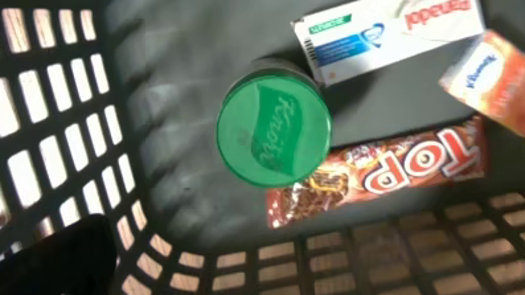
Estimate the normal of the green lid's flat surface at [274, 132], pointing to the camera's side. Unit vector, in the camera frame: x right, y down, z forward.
[-0.02, 0.29, -0.96]
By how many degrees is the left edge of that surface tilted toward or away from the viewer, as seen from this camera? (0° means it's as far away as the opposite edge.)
0°
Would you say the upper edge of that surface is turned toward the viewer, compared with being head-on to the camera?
yep
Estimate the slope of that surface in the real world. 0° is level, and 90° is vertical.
0°
